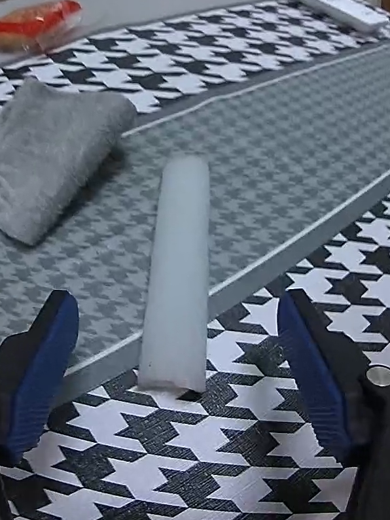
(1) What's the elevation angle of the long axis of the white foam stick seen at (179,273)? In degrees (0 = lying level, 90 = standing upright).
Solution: 0 degrees
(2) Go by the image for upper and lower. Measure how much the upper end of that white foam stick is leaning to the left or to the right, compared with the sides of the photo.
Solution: 5 degrees right
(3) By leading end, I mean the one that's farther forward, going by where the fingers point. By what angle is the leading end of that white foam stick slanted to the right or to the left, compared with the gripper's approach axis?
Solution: 5 degrees right
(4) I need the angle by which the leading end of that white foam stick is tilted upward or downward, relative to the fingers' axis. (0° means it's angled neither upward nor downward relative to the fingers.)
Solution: 31 degrees up
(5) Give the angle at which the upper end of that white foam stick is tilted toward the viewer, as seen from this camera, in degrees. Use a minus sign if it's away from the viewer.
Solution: -35
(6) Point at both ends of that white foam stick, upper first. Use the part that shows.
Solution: (188,155) and (169,390)
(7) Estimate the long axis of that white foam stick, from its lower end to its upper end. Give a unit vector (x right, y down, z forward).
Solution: x=0.04, y=-0.83, z=0.56
